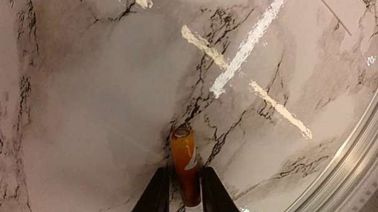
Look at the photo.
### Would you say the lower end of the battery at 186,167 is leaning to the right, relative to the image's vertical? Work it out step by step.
Ends: lower 193,206; upper 180,127
Result: yes

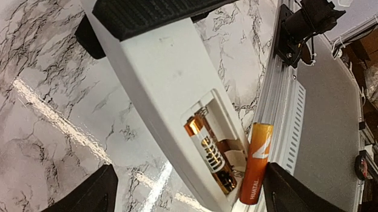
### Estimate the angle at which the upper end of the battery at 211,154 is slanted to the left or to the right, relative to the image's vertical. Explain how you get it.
Ends: upper 190,117; lower 232,191
Result: left by 30 deg

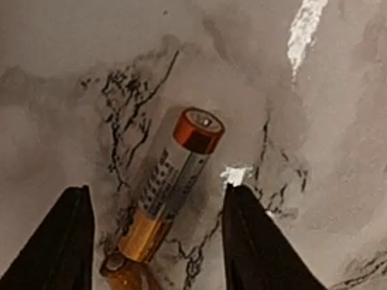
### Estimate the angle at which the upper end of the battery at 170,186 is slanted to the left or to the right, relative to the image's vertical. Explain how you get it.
Ends: upper 205,111; lower 132,260
Result: right by 26 deg

